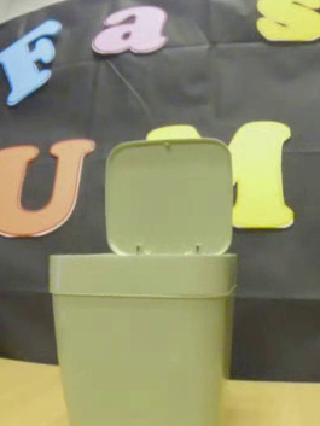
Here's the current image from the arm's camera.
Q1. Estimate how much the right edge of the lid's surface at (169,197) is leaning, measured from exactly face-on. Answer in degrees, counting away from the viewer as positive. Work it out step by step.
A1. Normal (right, down, forward): x=-0.26, y=-0.06, z=-0.96
Result: -13

